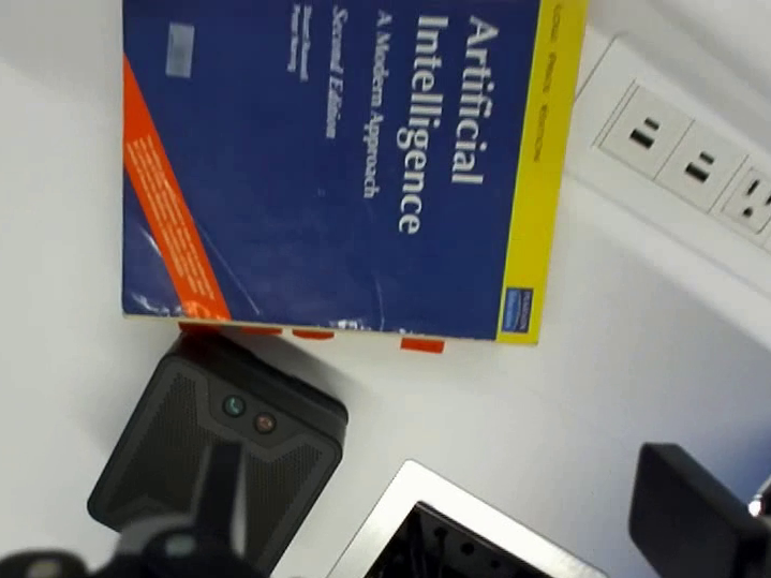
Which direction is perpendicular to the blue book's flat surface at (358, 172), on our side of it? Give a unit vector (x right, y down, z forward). x=0.04, y=0.12, z=-0.99
